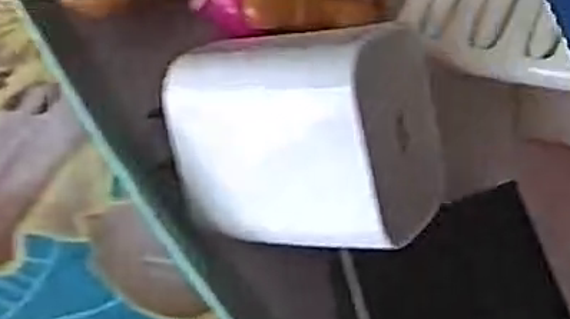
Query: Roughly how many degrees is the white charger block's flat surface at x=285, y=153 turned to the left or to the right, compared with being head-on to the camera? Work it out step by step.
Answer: Normal (right, down, forward): [-0.46, 0.42, -0.78]
Result: 30 degrees left
